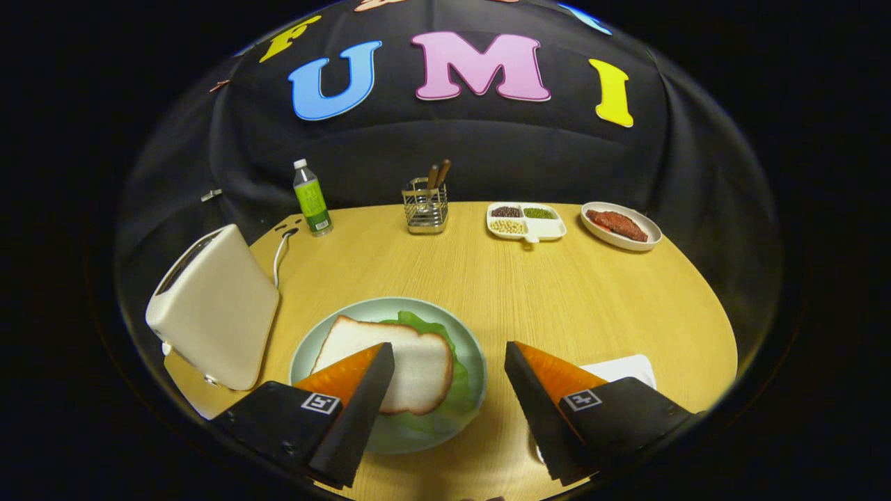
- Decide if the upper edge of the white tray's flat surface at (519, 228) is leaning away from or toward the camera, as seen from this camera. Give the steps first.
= Normal (right, down, forward): [-0.10, -0.79, -0.61]
Result: away from the camera
